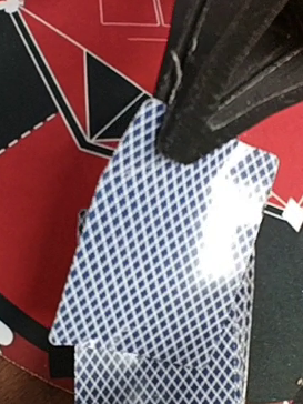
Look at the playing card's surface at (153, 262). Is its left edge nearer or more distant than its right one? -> nearer
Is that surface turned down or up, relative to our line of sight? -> down
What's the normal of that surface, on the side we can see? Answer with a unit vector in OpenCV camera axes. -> x=0.17, y=0.14, z=-0.98
